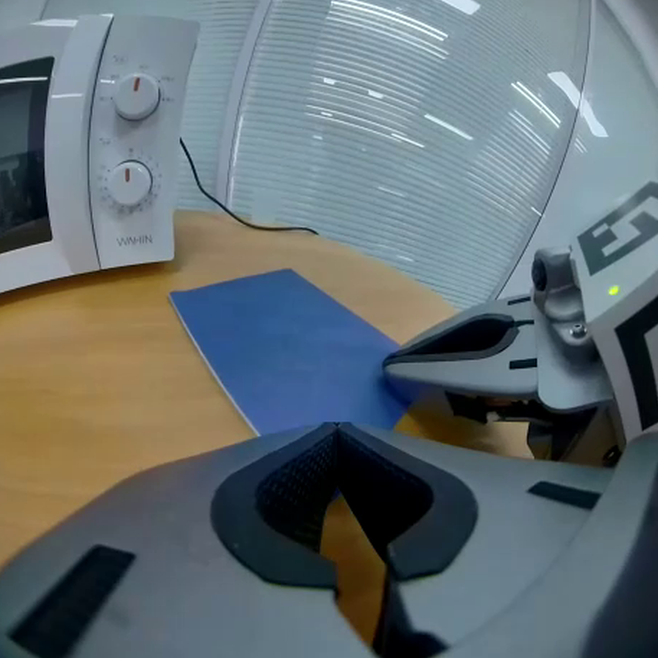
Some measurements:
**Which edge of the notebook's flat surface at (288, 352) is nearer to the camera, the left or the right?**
the left edge

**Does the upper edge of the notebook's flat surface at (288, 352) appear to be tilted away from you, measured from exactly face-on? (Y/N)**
Y

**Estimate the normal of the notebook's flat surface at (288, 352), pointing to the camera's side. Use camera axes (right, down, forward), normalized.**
[0.24, -0.77, -0.59]

